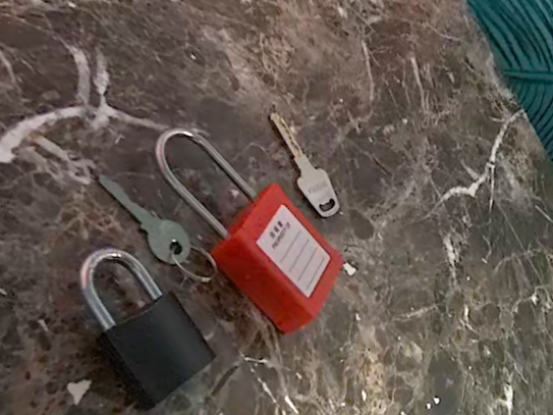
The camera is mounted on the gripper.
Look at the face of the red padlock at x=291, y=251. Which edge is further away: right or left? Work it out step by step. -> Normal (right, down, forward): [0.61, -0.43, -0.66]
Result: Right.
